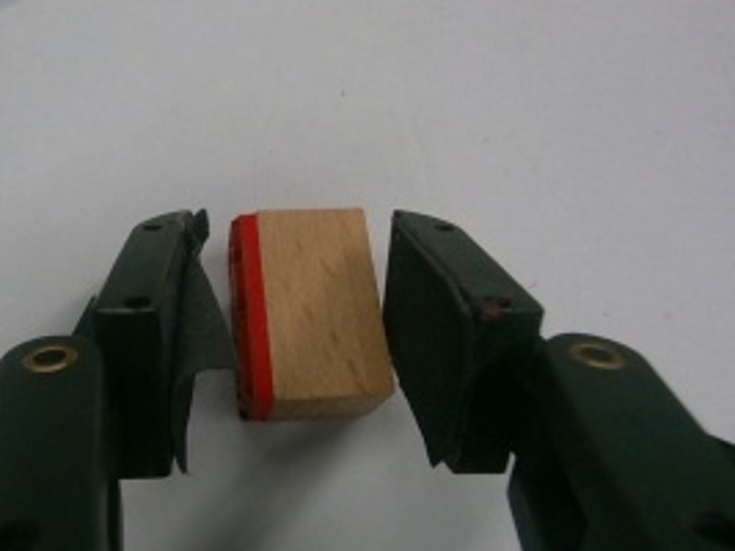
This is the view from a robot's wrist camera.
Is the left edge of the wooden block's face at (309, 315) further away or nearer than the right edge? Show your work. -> Normal (right, down, forward): x=0.27, y=-0.39, z=-0.88
Result: Nearer
